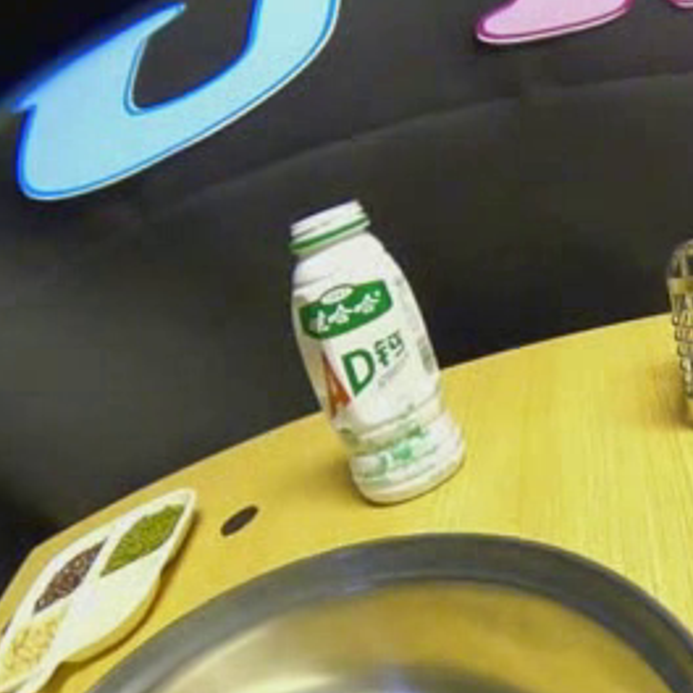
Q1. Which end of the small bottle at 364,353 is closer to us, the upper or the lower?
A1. upper

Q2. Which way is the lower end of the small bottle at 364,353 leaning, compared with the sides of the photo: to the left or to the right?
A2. right

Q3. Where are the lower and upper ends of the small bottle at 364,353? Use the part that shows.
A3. 421,495 and 322,213

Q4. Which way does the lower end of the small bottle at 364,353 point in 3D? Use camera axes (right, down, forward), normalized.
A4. [0.37, 0.92, 0.16]

